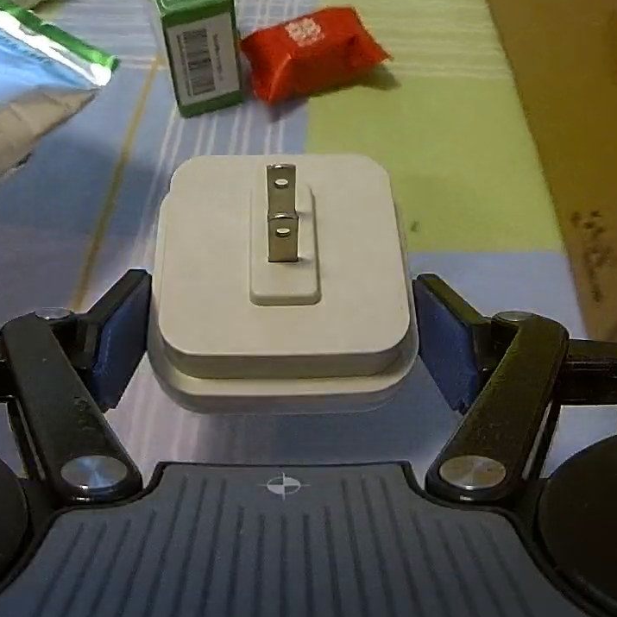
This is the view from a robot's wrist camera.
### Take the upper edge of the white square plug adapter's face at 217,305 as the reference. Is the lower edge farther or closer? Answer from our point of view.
Closer.

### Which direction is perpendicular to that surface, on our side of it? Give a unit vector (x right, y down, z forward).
x=0.00, y=-0.50, z=-0.87

